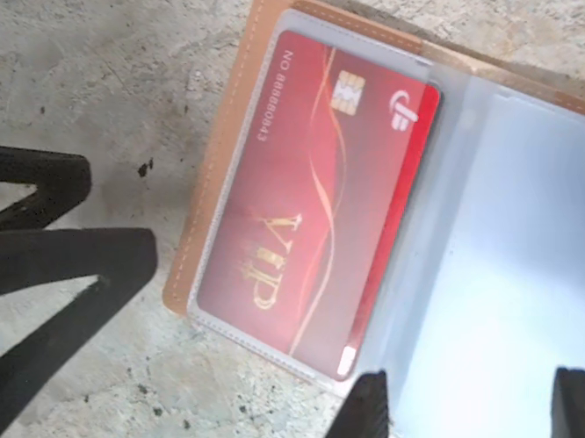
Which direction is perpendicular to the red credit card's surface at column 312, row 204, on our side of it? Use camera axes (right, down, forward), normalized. x=-0.54, y=0.17, z=-0.82
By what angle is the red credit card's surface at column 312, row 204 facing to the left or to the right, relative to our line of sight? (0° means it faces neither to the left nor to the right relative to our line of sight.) to the left by 31°
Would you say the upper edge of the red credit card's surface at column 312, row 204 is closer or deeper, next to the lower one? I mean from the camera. closer
